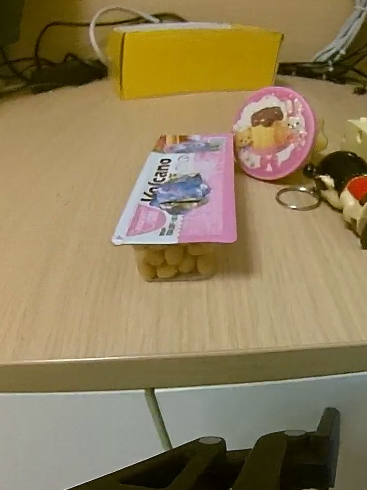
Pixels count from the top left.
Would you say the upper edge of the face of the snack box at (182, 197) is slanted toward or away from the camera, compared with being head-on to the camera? away from the camera
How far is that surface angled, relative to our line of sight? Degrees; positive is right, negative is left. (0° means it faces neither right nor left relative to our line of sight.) -7
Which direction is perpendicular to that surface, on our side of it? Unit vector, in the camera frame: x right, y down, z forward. [-0.07, -0.82, -0.56]
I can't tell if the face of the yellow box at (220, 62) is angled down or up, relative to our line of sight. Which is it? down
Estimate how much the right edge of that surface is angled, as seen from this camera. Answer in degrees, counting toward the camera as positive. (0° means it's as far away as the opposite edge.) -22
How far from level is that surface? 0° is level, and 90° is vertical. 89 degrees
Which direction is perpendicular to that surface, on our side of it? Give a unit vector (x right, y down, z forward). [0.34, 0.53, -0.78]
